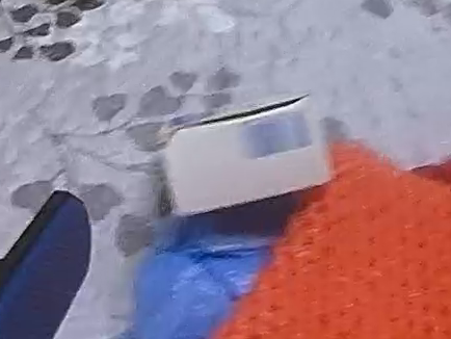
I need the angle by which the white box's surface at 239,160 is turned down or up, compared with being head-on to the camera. 6 deg down
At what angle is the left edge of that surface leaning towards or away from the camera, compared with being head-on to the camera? 5 deg towards
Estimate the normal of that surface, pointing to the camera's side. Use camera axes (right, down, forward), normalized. [0.06, 0.11, -0.99]
